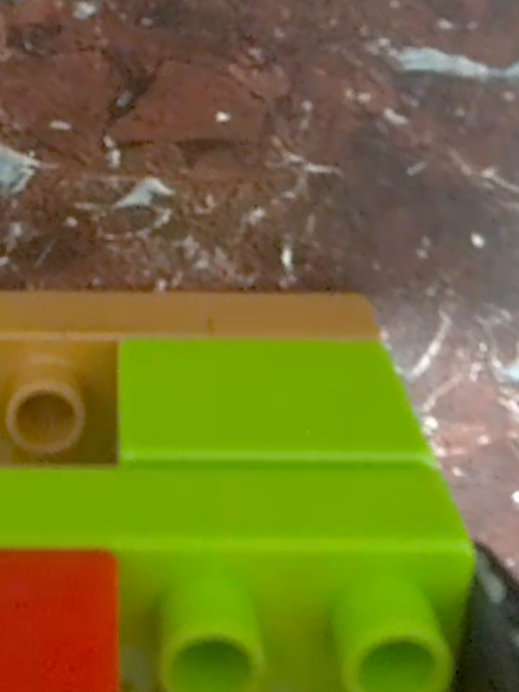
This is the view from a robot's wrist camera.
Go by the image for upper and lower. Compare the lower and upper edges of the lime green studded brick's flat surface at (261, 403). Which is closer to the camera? The lower edge.
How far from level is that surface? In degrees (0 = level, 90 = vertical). 90°.
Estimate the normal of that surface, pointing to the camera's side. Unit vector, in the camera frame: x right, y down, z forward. [0.07, -0.83, -0.55]
